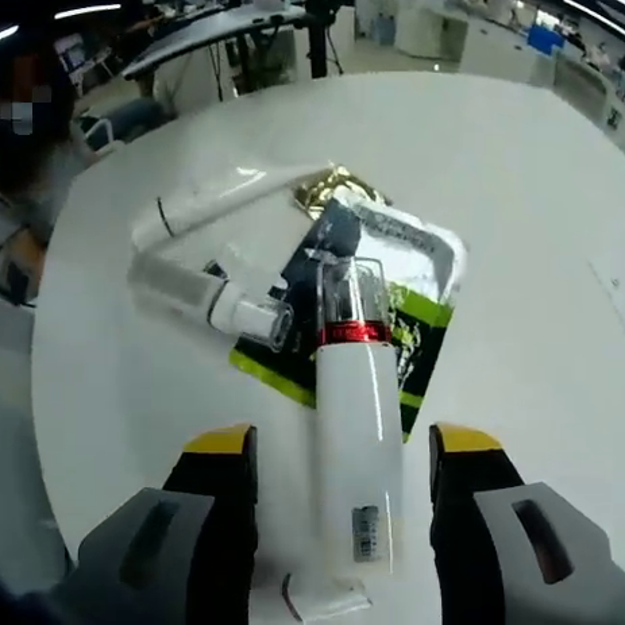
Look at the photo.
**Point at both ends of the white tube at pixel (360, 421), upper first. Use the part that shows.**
(352, 259) and (364, 578)

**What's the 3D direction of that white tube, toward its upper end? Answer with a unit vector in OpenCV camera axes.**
[0.01, -0.92, 0.38]

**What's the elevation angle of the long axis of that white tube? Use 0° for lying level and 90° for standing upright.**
2 degrees

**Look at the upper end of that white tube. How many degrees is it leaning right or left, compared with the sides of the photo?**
2 degrees left

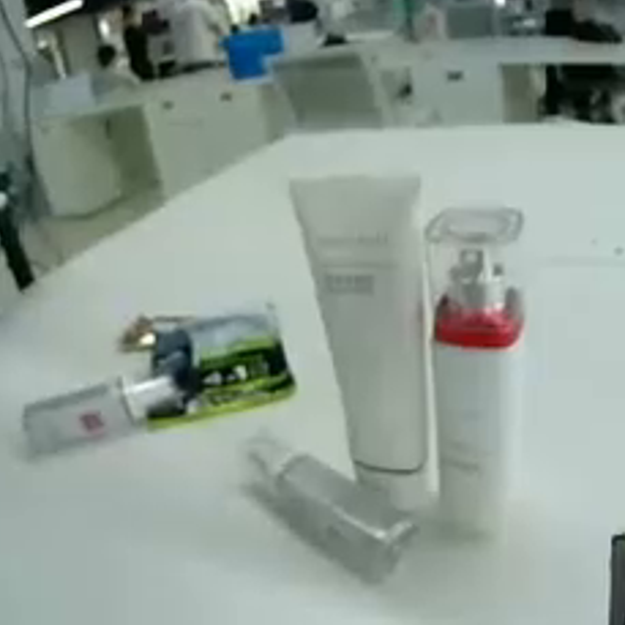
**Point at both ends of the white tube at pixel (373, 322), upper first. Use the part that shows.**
(345, 171) and (397, 474)

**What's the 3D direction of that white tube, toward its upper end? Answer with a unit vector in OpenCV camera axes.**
[-0.20, -0.89, -0.41]

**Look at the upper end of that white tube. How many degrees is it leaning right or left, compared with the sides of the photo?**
10 degrees left

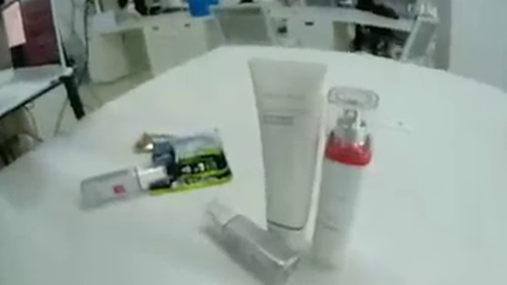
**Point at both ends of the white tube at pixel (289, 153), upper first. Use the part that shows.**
(287, 59) and (283, 248)

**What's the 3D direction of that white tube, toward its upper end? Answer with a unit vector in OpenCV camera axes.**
[-0.04, -0.90, -0.43]

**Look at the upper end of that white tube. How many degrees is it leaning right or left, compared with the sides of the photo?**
1 degree right

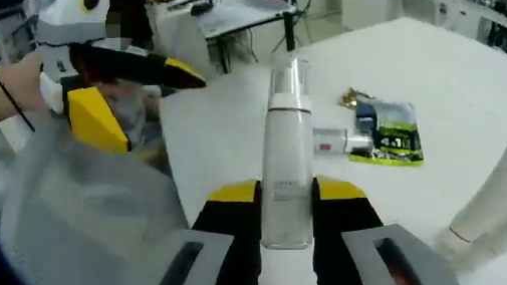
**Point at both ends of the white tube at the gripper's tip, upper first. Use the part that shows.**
(290, 59) and (284, 249)

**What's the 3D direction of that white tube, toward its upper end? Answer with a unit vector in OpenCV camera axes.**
[0.10, -0.95, 0.30]

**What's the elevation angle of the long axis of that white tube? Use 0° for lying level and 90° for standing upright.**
25 degrees

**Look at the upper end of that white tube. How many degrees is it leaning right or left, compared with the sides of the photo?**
2 degrees right

